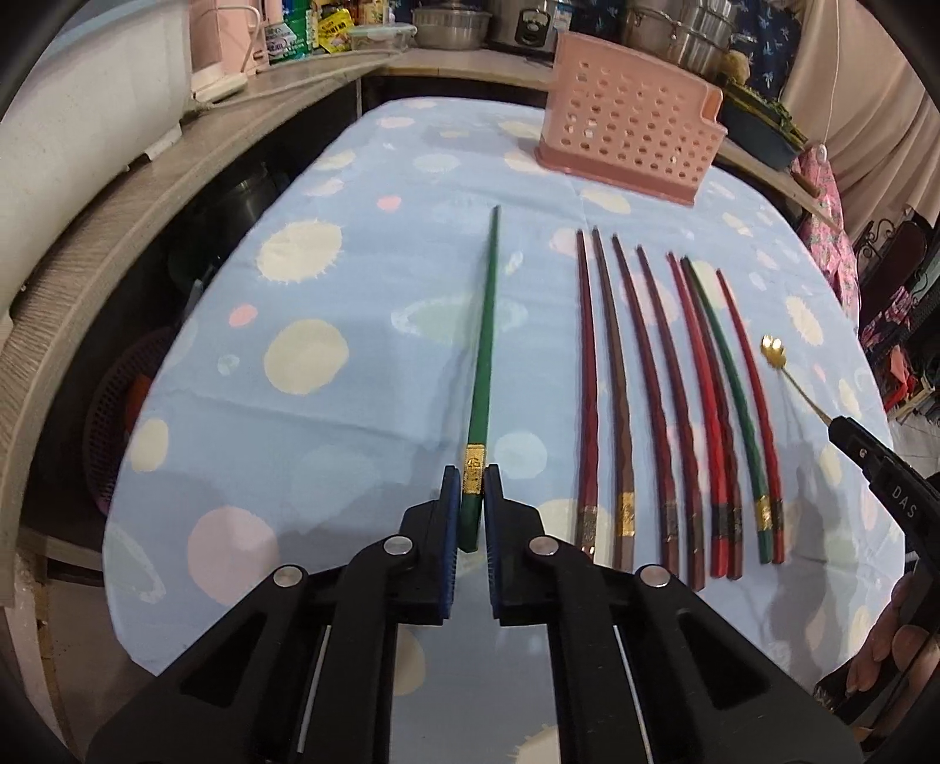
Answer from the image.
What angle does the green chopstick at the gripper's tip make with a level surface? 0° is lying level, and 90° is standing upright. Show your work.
Ends: upper (496, 207); lower (467, 552)
Axis, lower to upper (right, down, forward): (0.09, -0.76, 0.65)
Up: (0.09, -0.50, -0.86)
Result: 10°
